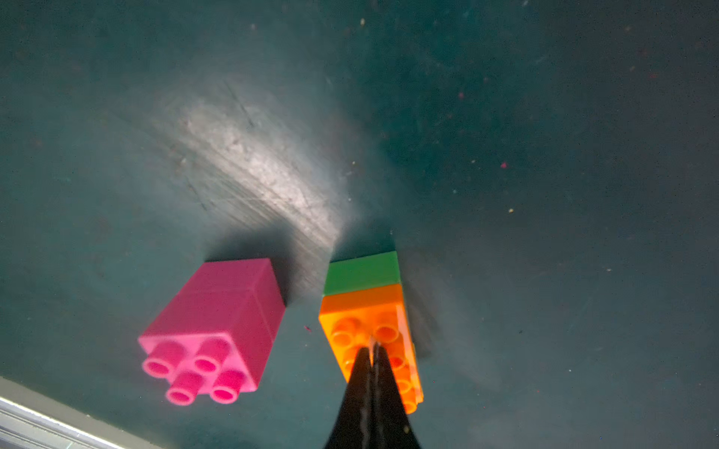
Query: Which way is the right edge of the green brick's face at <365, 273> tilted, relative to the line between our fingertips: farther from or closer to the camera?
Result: Closer.
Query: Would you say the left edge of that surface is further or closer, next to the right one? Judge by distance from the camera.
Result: Further.
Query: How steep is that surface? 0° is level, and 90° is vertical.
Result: 88°.
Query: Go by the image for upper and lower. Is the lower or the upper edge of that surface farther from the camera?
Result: Upper.
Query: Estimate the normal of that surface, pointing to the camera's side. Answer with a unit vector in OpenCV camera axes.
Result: [-0.22, -0.87, -0.44]
